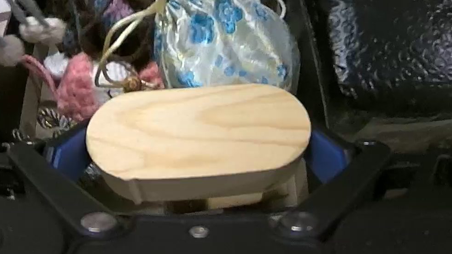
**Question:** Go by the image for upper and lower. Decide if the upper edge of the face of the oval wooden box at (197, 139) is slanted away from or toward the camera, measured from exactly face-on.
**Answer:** Away from the camera.

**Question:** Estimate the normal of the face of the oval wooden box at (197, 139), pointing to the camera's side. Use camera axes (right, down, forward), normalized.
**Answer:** (0.03, -0.60, -0.80)

